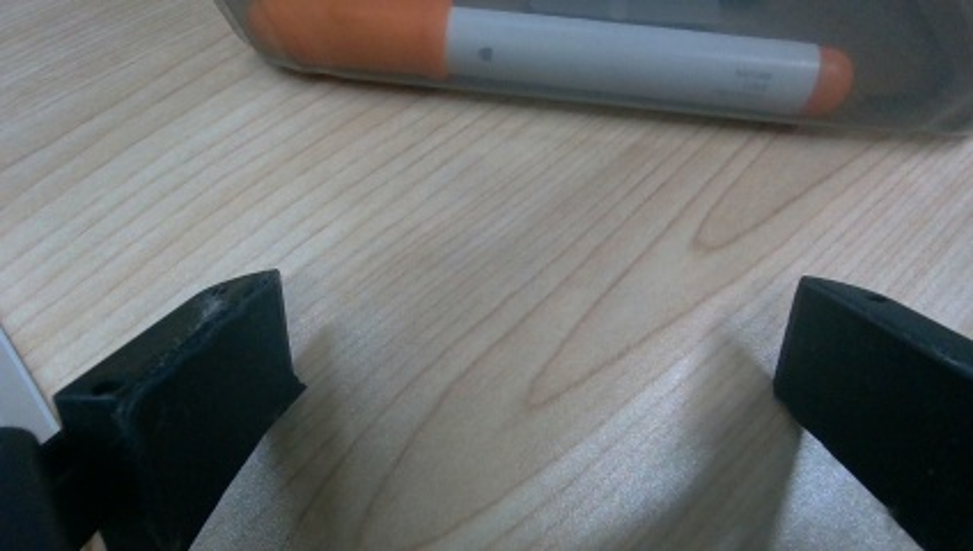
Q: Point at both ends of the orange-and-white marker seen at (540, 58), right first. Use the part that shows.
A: (853, 81) and (249, 38)
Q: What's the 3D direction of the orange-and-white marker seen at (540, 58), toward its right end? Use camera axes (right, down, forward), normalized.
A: (0.99, 0.10, -0.06)
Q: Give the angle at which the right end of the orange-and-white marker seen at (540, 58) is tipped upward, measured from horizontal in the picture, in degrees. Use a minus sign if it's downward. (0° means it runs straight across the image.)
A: -4
